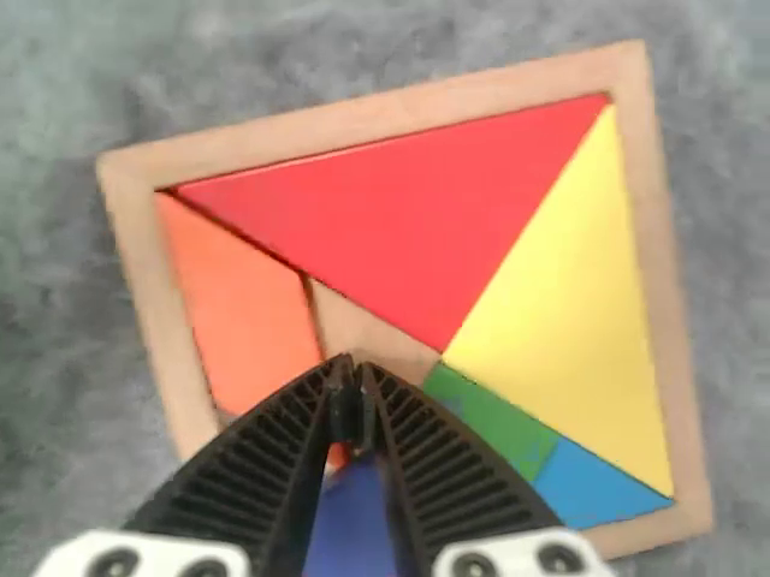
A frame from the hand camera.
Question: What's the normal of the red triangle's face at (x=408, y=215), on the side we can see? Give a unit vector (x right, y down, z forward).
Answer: x=0.06, y=0.11, z=-0.99

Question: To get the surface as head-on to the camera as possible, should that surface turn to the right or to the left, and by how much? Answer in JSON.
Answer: {"turn": "left", "degrees": 6}

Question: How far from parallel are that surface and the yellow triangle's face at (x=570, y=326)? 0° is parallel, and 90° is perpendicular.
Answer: 2°

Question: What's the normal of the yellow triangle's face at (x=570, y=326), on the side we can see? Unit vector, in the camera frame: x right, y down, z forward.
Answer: x=0.10, y=0.12, z=-0.99

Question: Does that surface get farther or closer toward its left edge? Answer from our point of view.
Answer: closer

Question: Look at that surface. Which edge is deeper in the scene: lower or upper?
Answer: the lower edge

